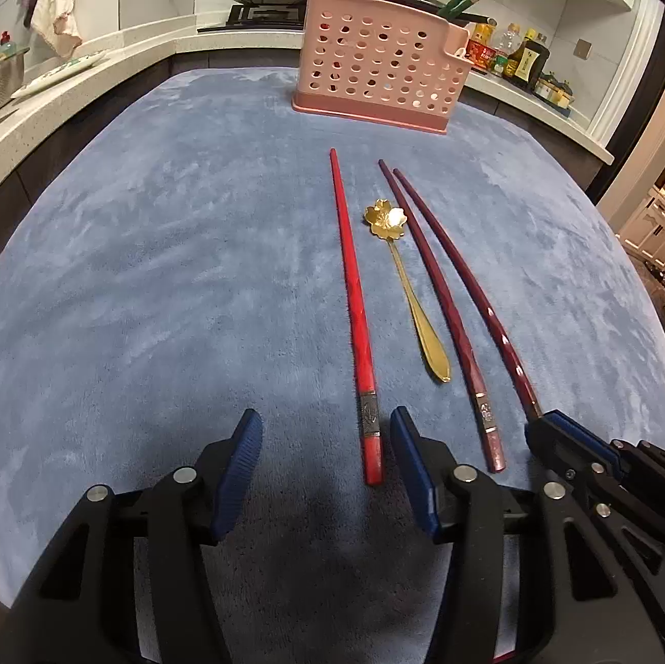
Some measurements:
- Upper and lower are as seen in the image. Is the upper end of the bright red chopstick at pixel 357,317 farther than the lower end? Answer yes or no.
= yes
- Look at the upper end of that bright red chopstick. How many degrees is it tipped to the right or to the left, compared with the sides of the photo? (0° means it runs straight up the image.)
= left by 7°
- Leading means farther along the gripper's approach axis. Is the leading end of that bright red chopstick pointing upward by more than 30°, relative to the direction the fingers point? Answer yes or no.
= yes
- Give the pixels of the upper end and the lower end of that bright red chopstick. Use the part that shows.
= 332,148 and 375,486
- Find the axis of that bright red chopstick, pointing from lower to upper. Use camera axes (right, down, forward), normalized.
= x=-0.07, y=-0.87, z=0.48
